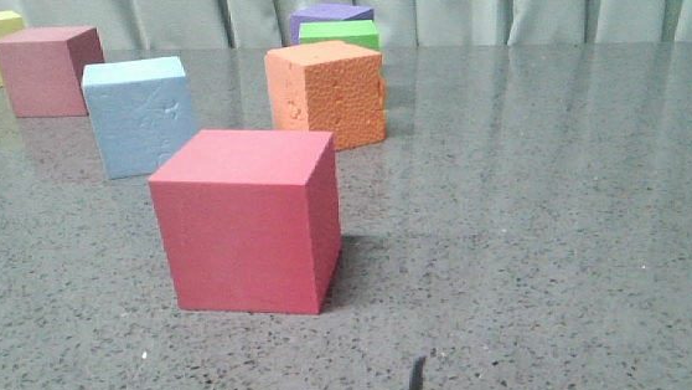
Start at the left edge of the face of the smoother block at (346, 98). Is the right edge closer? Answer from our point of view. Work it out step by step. Normal (right, down, forward): (0.45, 0.35, -0.82)
Result: no
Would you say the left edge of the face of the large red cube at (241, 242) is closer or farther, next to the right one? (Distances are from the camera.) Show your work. Normal (right, down, forward): (-0.15, 0.40, -0.90)
Result: farther
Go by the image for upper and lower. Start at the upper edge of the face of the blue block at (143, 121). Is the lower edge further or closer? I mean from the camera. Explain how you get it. Normal (right, down, forward): (0.31, 0.35, -0.88)
Result: further
